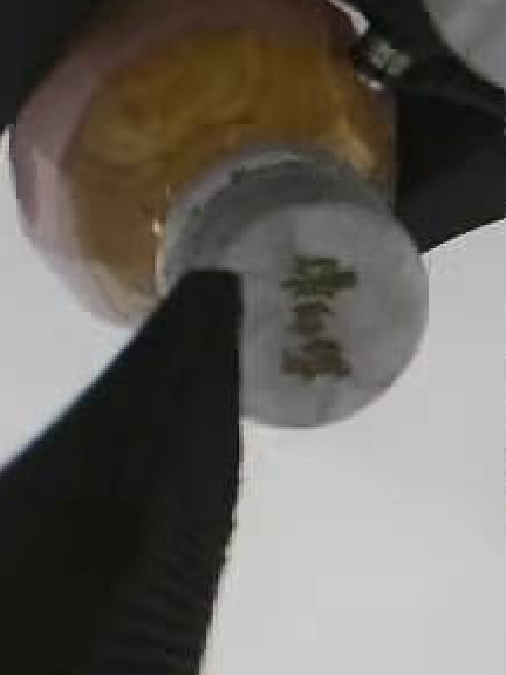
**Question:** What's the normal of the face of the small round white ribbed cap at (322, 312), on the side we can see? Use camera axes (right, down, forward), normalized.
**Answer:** (0.22, 0.42, -0.88)

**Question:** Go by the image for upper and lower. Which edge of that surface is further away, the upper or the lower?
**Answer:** Lower

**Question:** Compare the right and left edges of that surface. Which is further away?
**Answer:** Right

